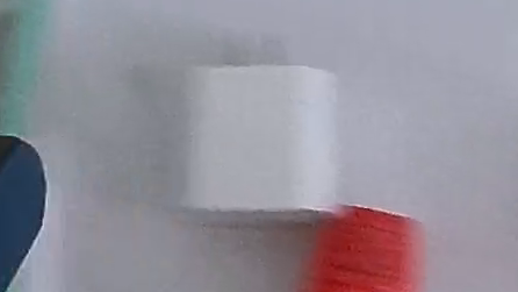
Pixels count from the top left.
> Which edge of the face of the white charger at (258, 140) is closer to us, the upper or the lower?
The lower edge.
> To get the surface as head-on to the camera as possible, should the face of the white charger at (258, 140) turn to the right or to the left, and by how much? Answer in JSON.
{"turn": "right", "degrees": 6}
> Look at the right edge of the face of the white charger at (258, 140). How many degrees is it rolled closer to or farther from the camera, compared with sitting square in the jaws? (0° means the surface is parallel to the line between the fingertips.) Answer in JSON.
{"direction": "closer", "degrees": 1}
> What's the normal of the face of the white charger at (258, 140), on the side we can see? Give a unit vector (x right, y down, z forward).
(-0.11, -0.30, -0.95)
